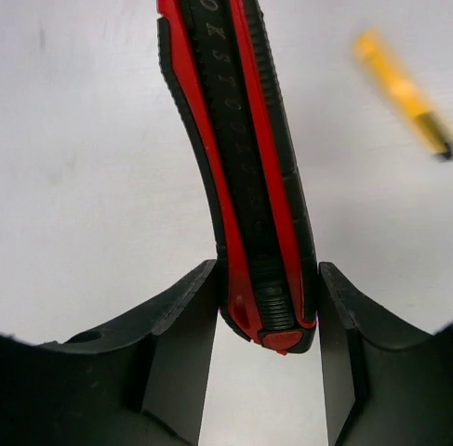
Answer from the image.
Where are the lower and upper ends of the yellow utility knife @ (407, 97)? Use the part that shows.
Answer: (452, 158) and (361, 34)
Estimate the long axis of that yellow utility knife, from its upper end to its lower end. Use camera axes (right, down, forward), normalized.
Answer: (0.68, 0.73, 0.09)
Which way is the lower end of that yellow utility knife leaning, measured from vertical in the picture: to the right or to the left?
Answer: to the right
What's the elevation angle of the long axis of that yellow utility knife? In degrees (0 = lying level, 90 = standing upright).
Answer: 0 deg
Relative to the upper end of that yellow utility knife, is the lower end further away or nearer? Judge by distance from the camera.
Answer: further away
